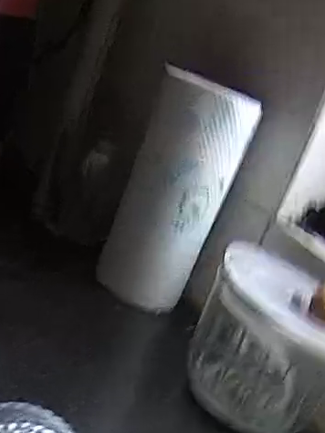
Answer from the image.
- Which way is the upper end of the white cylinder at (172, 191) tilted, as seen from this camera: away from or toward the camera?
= toward the camera
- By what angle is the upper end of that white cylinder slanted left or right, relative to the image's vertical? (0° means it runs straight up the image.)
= 21 degrees right
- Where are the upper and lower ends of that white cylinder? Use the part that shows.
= (212, 81) and (128, 303)
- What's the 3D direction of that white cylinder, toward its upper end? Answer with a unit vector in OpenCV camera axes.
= x=0.36, y=-0.91, z=-0.22
